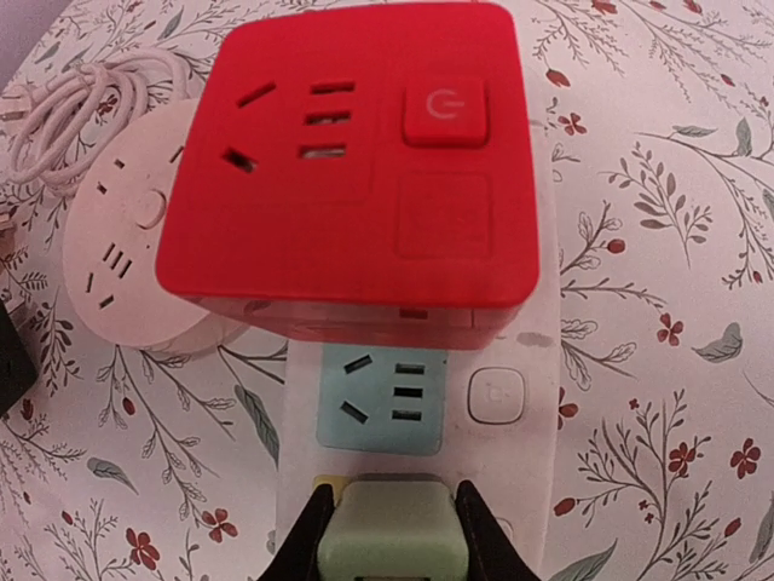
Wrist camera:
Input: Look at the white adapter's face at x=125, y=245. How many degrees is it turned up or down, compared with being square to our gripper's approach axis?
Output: up by 37 degrees
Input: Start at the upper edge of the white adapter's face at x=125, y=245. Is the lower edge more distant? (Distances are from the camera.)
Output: no
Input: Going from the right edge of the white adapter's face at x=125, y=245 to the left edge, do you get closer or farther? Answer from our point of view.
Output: farther
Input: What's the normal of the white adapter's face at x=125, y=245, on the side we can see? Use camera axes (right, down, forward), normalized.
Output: [-0.11, -0.21, -0.97]
